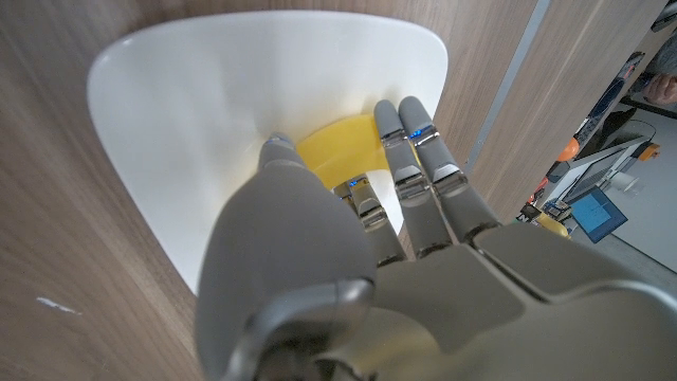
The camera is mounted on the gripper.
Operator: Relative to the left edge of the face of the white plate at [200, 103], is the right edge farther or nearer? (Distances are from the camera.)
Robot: Farther
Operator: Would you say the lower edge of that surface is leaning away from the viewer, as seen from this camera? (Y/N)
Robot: Y
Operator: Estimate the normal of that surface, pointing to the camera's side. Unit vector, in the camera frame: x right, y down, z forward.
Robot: (0.53, 0.66, -0.54)
